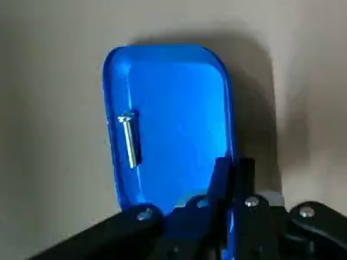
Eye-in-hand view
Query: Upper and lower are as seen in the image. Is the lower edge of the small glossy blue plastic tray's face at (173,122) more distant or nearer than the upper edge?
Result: More distant.
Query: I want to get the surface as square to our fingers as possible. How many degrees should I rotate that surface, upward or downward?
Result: Turn it 3° up.
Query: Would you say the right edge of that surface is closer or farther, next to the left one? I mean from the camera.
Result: Closer.
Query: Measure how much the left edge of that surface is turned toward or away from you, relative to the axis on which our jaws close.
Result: 18° away.
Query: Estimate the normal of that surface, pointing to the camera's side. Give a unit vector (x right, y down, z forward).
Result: [-0.52, 0.35, -0.78]
